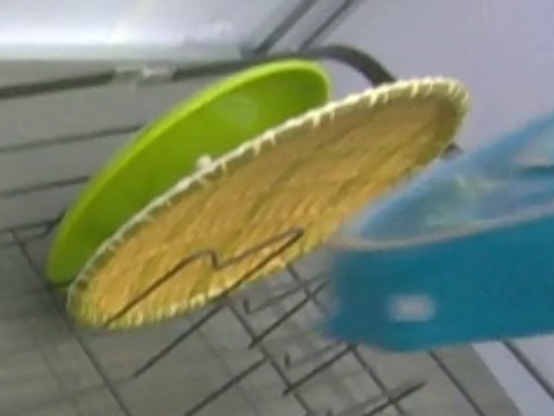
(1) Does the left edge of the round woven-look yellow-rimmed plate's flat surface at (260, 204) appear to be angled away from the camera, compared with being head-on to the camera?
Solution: No.
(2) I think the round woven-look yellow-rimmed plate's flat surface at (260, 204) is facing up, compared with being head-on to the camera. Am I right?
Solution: No.
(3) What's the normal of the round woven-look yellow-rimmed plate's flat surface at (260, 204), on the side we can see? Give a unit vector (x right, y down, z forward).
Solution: (0.54, 0.78, -0.32)
